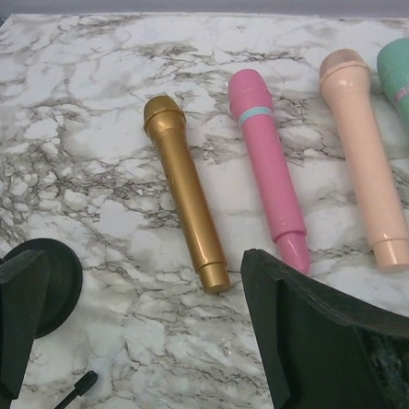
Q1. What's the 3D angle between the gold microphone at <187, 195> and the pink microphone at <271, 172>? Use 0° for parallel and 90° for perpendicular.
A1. 8°

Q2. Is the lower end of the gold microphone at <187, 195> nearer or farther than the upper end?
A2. Nearer

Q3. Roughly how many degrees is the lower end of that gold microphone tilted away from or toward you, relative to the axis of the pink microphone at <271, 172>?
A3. 2° toward

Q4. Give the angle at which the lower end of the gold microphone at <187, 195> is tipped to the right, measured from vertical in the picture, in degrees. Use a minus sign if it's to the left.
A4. 18

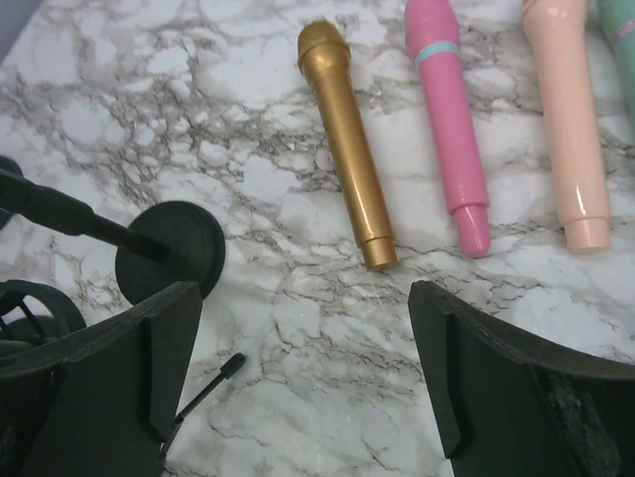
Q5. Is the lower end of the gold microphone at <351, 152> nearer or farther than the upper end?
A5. Nearer

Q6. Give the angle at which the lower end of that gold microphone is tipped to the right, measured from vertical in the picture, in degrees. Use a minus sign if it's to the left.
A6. 15

